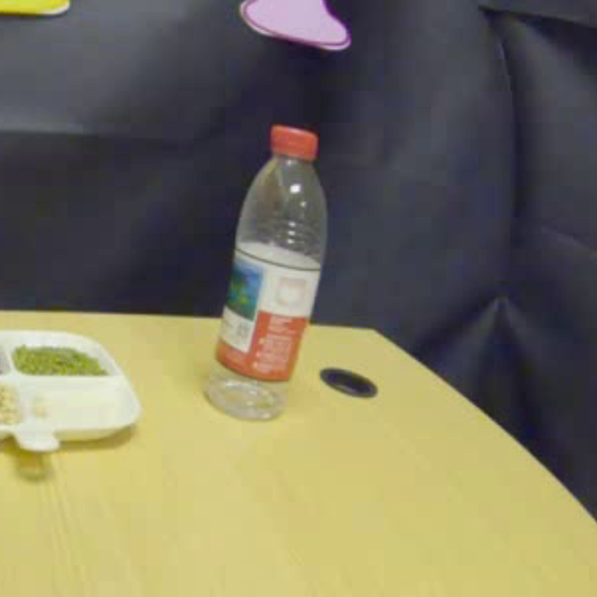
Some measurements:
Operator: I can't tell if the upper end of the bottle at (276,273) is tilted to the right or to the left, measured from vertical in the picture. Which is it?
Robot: To the right
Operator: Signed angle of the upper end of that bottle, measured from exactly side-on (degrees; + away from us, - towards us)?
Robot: -8
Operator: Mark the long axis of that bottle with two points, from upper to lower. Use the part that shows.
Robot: (296,128) and (237,417)
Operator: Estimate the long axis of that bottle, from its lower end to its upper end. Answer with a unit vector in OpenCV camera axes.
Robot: [0.25, -0.95, -0.16]
